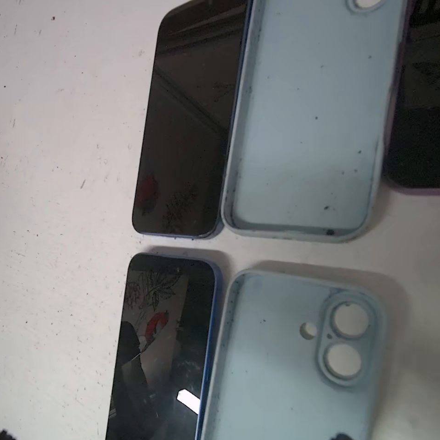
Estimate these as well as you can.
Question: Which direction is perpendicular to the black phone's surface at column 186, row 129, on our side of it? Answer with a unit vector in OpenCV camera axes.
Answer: x=-0.47, y=-0.22, z=-0.86

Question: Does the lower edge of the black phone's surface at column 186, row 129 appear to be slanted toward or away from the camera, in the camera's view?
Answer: toward

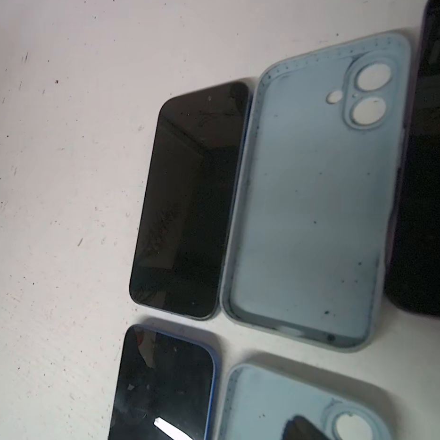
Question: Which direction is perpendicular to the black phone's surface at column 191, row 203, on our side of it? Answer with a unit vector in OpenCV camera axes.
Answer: x=-0.41, y=-0.24, z=-0.88

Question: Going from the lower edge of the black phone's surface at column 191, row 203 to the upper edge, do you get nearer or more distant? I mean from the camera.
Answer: more distant

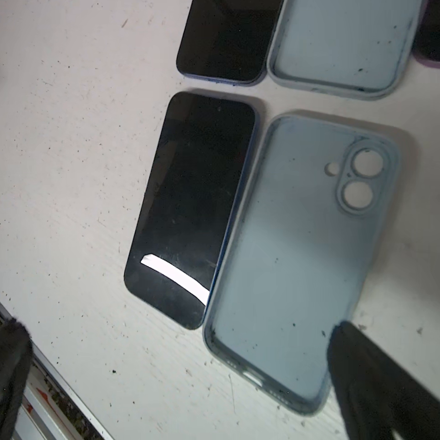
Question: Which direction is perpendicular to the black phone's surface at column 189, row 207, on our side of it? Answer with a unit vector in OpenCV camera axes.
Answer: x=-0.38, y=0.03, z=-0.93

